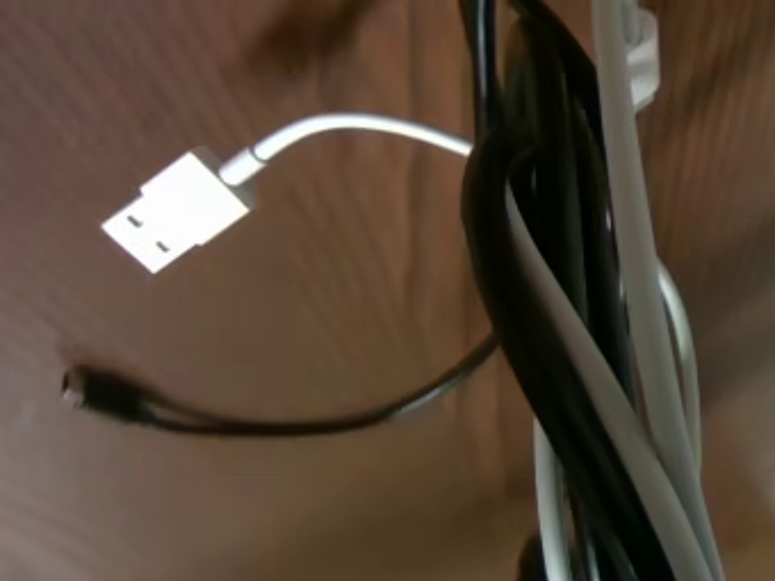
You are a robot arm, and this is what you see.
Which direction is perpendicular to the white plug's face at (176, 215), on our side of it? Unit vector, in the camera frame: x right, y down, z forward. (0.23, 0.77, -0.60)
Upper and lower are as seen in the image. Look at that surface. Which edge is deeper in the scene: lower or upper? The lower edge.
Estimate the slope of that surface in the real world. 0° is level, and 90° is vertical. 0°.
